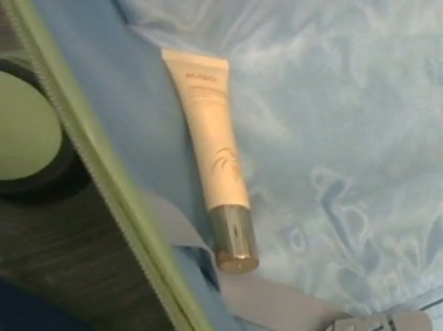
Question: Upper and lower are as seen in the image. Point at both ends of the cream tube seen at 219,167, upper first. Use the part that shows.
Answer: 194,50 and 242,272

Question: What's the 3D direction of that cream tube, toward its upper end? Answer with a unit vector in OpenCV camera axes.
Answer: (-0.11, -0.81, 0.57)

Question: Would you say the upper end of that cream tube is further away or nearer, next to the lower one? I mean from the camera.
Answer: further away

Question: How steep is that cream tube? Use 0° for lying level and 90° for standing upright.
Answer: 17°

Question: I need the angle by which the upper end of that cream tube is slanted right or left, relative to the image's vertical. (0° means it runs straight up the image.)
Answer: left by 12°

